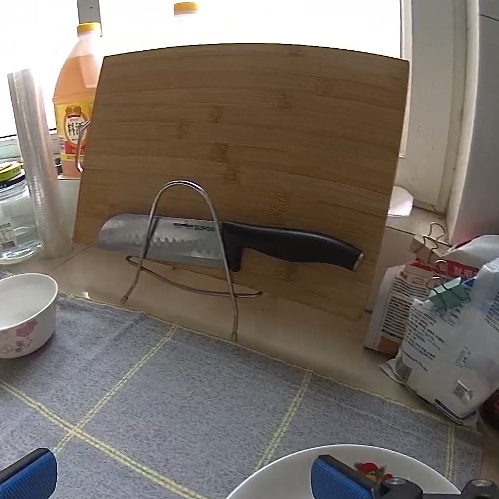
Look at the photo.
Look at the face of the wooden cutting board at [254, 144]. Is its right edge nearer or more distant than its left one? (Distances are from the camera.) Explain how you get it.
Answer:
Normal (right, down, forward): x=-0.37, y=0.01, z=-0.93
Result: nearer
